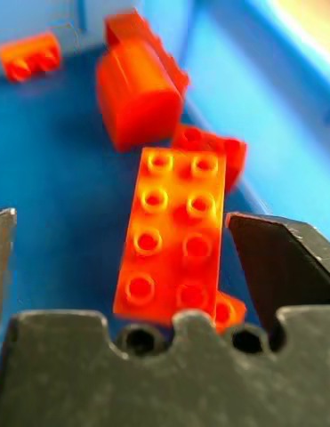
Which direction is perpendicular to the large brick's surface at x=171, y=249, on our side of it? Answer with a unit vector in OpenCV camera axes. [-0.06, -0.48, -0.87]
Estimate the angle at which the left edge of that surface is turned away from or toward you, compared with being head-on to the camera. Away from me by 2 degrees.
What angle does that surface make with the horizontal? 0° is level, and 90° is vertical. 10 degrees.
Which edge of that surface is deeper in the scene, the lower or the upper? The upper edge.
